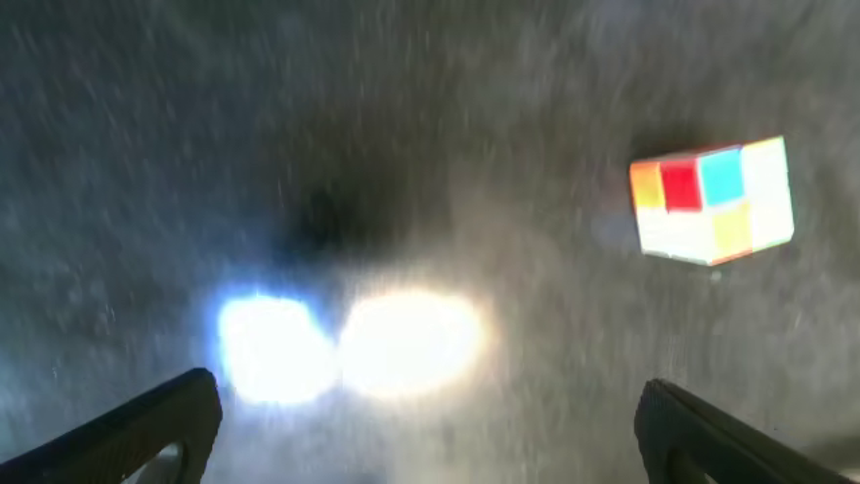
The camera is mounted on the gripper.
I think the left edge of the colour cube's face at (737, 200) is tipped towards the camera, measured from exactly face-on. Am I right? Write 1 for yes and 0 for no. 1
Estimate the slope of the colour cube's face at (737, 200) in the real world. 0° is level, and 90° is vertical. 1 deg.
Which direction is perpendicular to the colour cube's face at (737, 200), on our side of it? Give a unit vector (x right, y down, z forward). [0.20, 0.10, -0.98]
